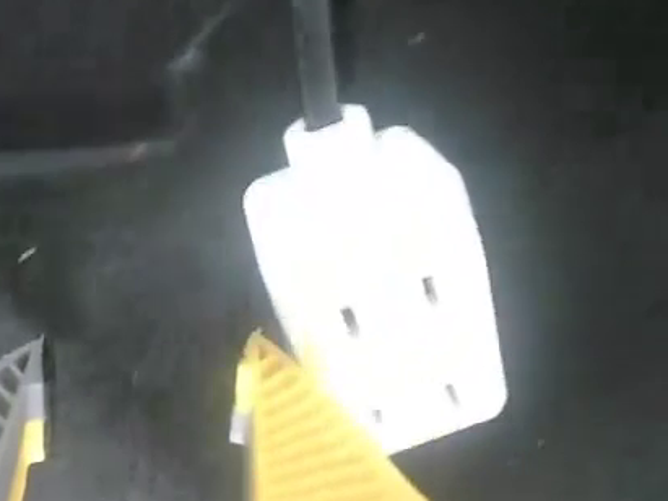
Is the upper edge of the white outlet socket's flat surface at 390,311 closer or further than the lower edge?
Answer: closer
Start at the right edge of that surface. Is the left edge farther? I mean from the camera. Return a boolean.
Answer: false
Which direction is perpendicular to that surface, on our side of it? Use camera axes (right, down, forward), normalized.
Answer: (0.28, 0.44, -0.86)
